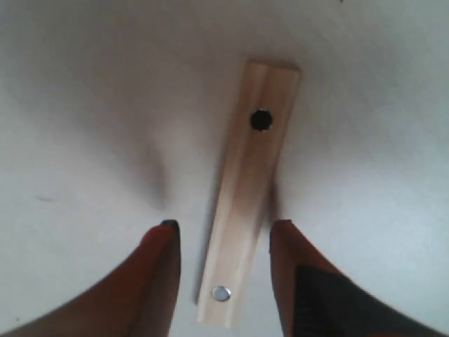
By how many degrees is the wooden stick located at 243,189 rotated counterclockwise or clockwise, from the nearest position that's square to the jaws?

10° CW

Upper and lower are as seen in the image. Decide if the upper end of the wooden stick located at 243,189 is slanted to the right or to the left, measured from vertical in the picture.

right

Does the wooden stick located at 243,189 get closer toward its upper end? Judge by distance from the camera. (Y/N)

Y

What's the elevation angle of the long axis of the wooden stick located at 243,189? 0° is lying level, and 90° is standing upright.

2°

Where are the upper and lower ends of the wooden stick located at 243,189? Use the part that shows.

271,63 and 213,325

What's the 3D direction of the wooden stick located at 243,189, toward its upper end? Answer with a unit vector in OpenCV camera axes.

x=0.18, y=-0.91, z=-0.37

